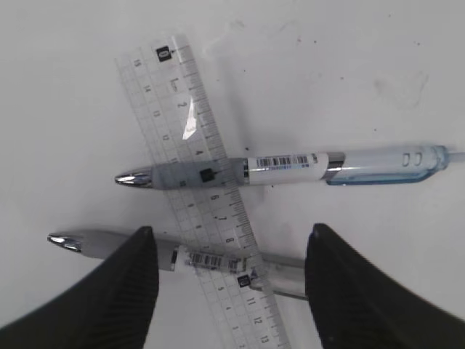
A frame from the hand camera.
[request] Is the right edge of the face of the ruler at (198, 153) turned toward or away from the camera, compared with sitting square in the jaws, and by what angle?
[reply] 2° toward
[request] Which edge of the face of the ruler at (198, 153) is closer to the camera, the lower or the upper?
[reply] upper
